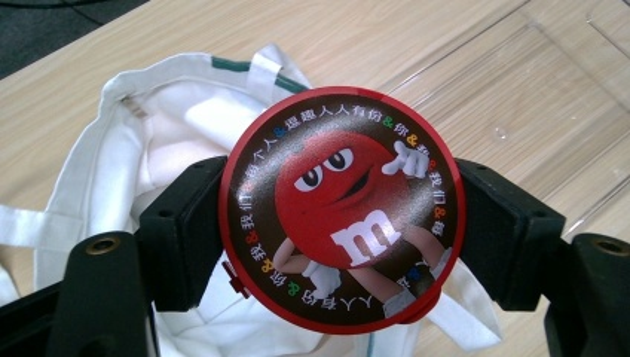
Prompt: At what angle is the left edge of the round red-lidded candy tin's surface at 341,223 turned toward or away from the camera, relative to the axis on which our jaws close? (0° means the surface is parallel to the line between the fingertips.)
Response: 0 degrees

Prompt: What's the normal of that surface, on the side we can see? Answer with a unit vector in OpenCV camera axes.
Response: (-0.01, -0.09, -1.00)

